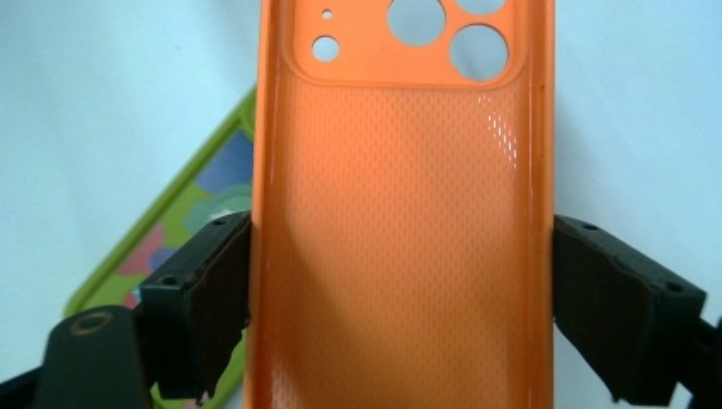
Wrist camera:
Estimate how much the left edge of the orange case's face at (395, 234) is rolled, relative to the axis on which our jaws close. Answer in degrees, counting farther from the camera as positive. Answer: 2
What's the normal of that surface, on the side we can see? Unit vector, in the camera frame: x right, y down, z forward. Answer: x=-0.03, y=-0.06, z=-1.00
